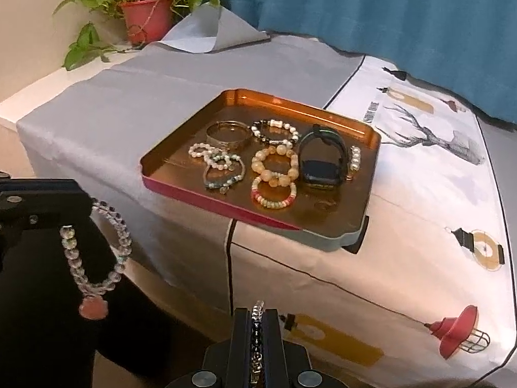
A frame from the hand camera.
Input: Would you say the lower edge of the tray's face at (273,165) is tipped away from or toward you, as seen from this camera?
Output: Toward
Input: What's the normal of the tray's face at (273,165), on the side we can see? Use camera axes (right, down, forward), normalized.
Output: x=0.06, y=-0.75, z=-0.66
